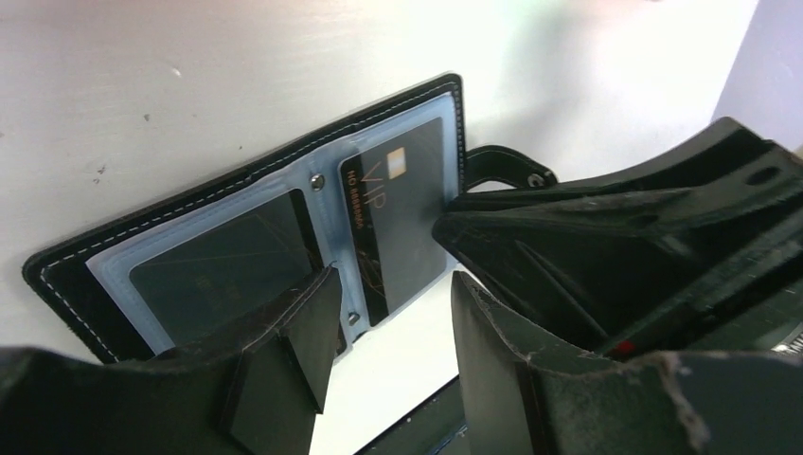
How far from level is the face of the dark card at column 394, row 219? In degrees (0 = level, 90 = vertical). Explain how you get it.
Normal (right, down, forward): (0.66, 0.38, -0.65)
Up: (0.67, 0.38, -0.64)
Result: 1°

